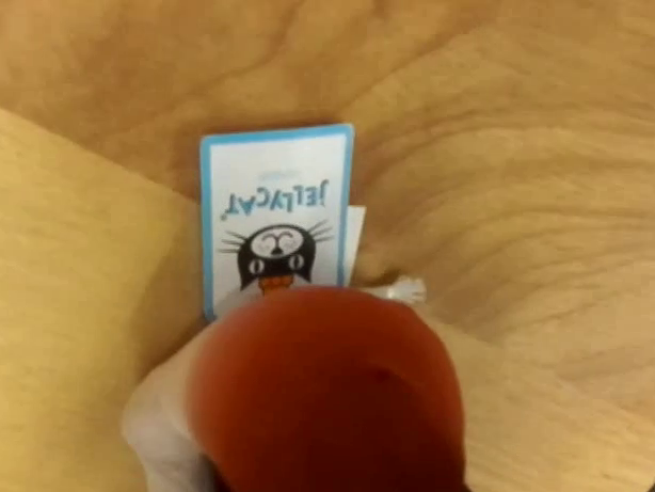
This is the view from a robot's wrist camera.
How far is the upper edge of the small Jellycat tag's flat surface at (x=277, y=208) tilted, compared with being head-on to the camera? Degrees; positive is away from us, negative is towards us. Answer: -16
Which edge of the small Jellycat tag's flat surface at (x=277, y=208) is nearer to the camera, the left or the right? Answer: The left edge.
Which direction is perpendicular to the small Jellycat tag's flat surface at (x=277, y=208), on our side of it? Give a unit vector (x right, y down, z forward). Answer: [0.27, 0.31, -0.91]
